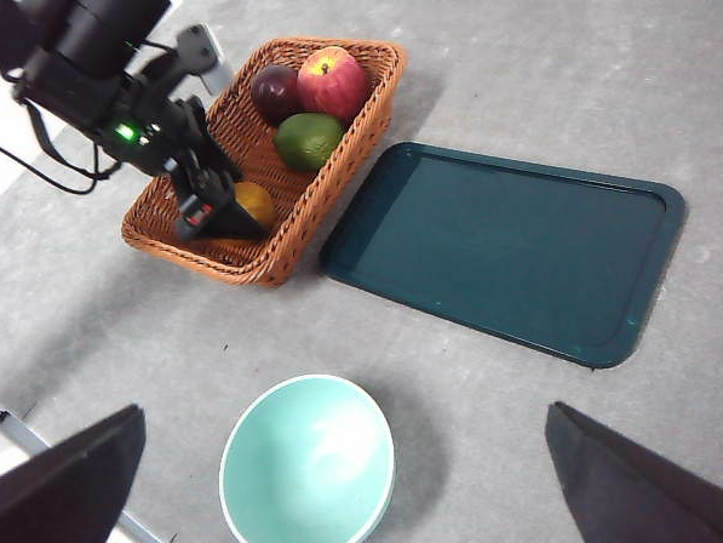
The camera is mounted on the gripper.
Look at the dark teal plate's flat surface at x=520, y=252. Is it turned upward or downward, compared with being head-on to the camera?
up
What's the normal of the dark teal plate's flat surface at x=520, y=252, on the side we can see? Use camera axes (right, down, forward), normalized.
[-0.30, -0.54, -0.79]
